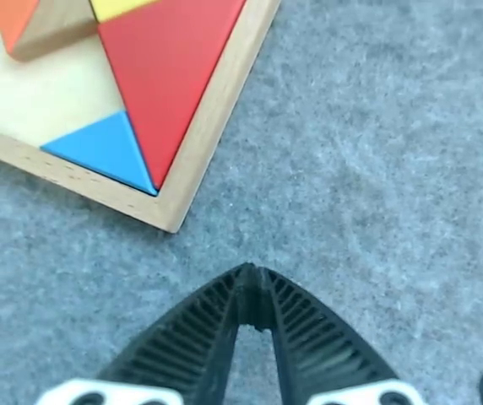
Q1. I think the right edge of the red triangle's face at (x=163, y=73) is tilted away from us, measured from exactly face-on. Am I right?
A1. No.

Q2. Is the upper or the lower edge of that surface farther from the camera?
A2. Upper.

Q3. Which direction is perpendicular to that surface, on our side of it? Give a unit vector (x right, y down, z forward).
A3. (-0.14, -0.13, -0.98)

